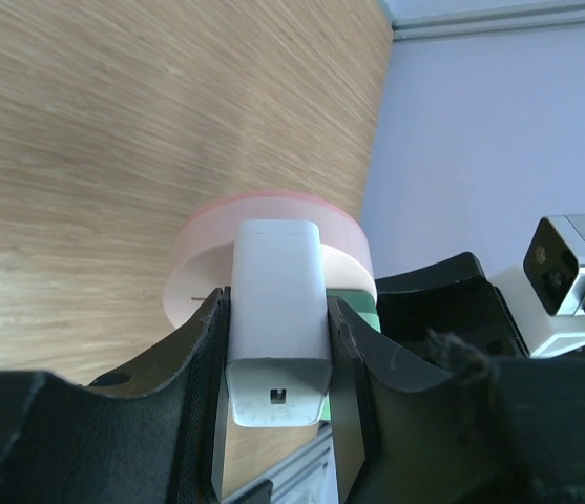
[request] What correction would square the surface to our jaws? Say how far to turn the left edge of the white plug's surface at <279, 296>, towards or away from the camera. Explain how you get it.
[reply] Normal (right, down, forward): [0.06, -0.70, -0.71]
Line between the fingertips: [1.00, 0.00, 0.02]
Result: Turn it away from the camera by 2 degrees.
